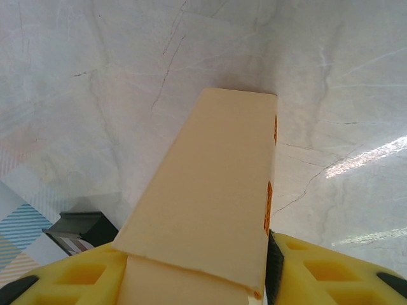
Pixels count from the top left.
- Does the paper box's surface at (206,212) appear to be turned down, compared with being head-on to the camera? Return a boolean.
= False
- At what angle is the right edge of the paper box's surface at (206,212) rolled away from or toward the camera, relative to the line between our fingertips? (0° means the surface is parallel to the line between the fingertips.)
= 1° toward the camera
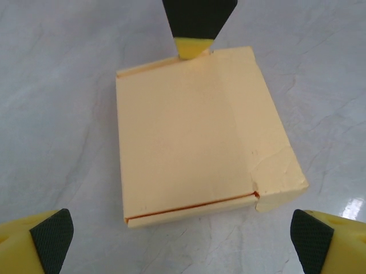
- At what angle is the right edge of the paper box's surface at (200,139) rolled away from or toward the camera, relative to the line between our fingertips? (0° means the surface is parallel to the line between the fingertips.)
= 7° toward the camera
